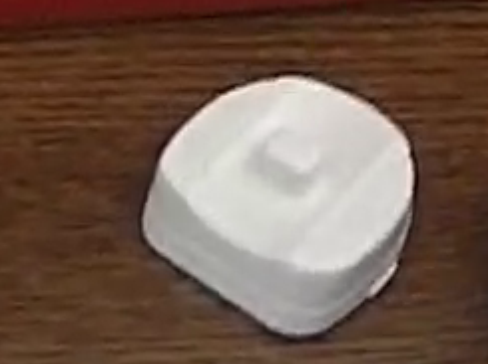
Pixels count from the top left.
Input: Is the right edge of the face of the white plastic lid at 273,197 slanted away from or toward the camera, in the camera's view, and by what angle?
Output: 3 deg away from the camera.
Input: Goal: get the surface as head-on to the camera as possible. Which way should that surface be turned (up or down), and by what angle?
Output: Turn it 34 deg down.
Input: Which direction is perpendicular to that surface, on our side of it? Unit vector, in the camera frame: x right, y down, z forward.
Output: x=0.03, y=-0.57, z=-0.82
